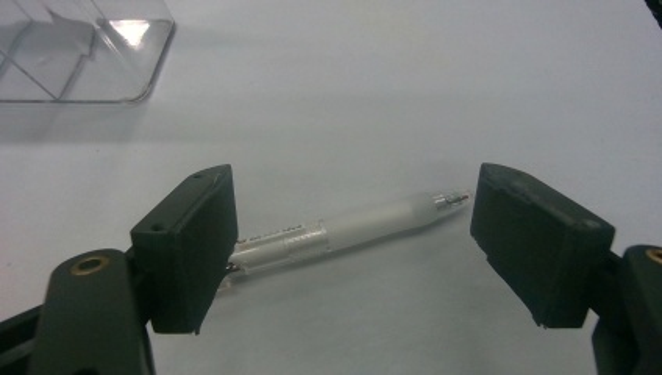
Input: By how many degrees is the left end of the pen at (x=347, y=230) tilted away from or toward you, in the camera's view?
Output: 2 deg toward
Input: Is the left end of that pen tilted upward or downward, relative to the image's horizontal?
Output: Down
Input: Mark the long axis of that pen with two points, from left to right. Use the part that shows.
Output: (x=225, y=264) and (x=471, y=196)
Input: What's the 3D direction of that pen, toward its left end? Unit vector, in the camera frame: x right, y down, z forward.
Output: x=-0.96, y=0.26, z=-0.02
